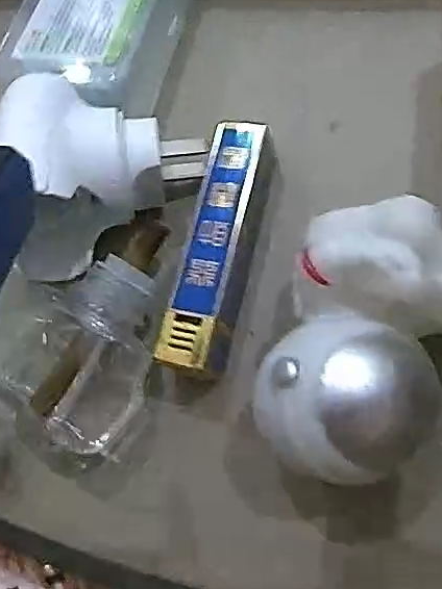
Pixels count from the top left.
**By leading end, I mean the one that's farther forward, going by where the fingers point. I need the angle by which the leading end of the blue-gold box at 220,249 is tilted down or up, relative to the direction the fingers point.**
34 degrees up.

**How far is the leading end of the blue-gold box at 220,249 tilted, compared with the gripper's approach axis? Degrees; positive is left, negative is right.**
-15

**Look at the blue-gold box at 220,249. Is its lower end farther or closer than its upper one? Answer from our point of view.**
Closer.

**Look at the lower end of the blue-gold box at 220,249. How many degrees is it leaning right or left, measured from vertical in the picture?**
14 degrees left.

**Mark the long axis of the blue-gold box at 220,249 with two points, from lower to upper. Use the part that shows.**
187,375 and 252,120

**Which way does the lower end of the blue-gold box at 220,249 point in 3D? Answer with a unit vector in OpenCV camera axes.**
(-0.23, 0.95, -0.22)

